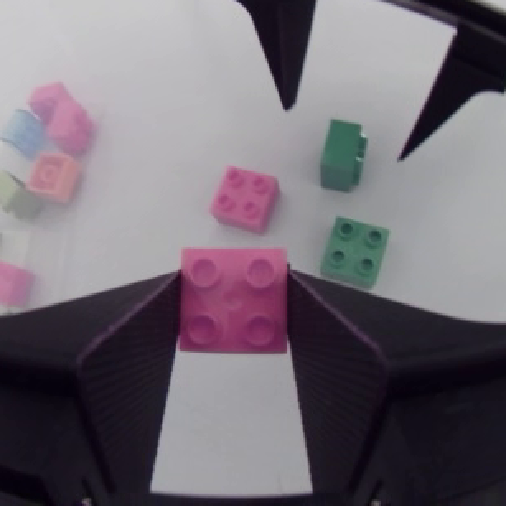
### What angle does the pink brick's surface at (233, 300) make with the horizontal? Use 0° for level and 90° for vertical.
14 degrees

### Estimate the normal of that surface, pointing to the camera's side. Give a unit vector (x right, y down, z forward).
(0.01, -0.12, -0.99)

